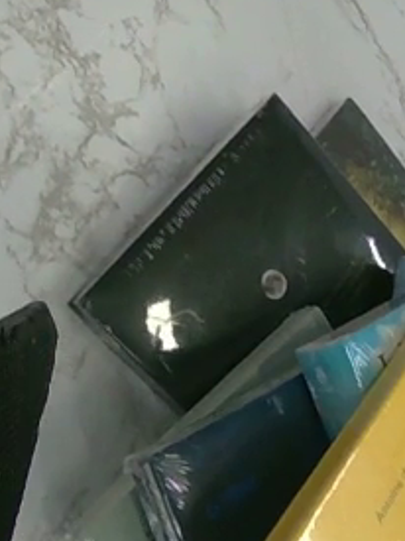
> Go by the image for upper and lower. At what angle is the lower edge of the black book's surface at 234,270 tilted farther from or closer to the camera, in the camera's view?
9° closer to the camera
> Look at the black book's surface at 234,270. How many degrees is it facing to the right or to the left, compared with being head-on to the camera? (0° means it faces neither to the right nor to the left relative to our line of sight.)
30° to the right
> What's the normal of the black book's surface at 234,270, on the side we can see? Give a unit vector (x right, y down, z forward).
[0.46, -0.14, -0.88]
